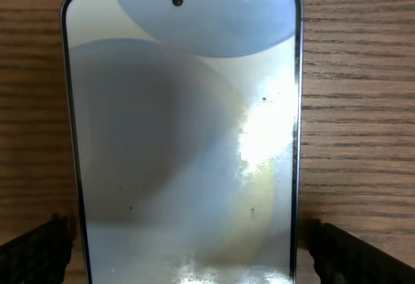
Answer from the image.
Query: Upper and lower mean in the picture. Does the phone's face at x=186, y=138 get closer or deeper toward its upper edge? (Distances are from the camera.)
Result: closer
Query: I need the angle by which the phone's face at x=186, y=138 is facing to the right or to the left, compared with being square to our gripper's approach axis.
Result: left by 2°
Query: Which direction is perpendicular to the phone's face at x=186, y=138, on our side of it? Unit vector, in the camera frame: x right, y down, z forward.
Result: (0.01, 0.16, -0.99)
